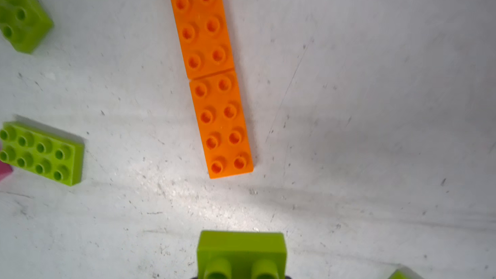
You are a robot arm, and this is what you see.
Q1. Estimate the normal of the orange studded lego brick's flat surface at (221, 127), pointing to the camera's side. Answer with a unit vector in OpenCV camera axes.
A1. [-0.08, 0.09, -0.99]

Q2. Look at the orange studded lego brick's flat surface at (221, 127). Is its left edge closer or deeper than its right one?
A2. Deeper

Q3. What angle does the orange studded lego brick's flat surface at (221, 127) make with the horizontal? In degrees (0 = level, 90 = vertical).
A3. 3°

